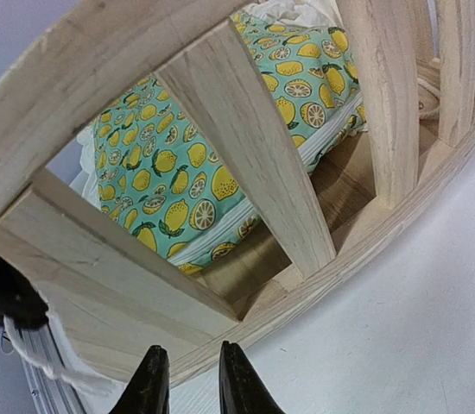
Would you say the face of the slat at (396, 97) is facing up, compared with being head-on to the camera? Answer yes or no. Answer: no
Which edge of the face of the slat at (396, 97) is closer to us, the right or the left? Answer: left
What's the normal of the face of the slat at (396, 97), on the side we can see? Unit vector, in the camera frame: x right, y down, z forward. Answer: [0.43, 0.61, -0.67]
